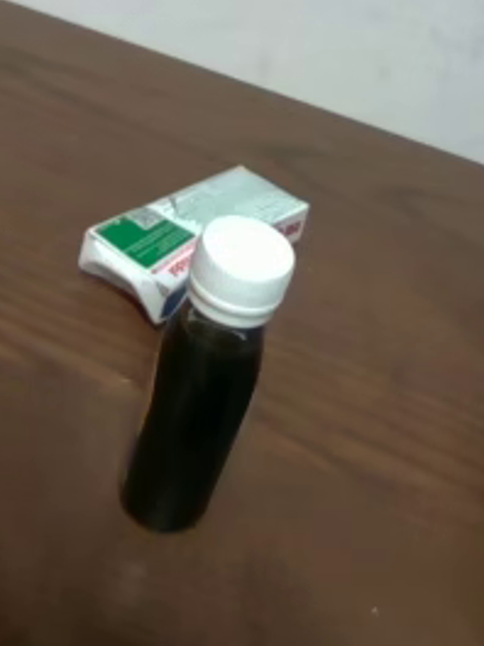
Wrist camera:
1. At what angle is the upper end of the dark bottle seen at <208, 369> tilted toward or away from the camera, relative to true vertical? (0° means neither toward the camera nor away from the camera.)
Away from the camera by 7 degrees
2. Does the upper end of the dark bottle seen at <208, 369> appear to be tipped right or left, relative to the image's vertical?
Right
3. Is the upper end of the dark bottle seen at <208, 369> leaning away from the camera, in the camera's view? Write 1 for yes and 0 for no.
0
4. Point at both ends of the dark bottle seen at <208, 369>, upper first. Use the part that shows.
<255, 220> and <156, 530>
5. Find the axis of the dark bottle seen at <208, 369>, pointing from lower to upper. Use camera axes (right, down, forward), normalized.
x=0.27, y=-0.81, z=-0.52
